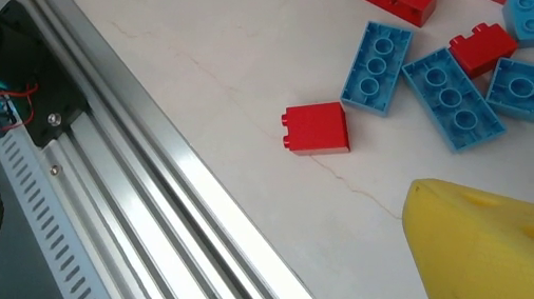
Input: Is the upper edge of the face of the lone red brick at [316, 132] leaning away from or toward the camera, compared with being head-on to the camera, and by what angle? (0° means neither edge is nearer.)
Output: away by 8°
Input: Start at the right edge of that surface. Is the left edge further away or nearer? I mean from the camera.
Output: further away
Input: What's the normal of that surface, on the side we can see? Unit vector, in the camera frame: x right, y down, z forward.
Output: [-0.29, -0.09, -0.95]
